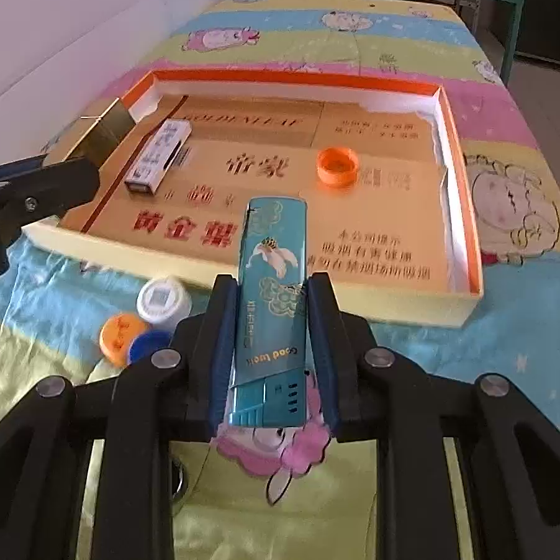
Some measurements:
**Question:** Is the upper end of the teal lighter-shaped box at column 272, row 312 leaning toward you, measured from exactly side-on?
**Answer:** no

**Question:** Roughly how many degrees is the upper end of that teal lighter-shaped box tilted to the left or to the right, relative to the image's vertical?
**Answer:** to the right by 1°

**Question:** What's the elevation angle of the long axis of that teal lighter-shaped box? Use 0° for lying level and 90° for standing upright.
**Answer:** 10°

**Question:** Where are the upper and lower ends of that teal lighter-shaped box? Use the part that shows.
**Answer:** column 274, row 196 and column 270, row 427

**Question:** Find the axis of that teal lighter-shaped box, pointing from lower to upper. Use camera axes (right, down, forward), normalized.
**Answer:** x=0.00, y=-0.91, z=0.41

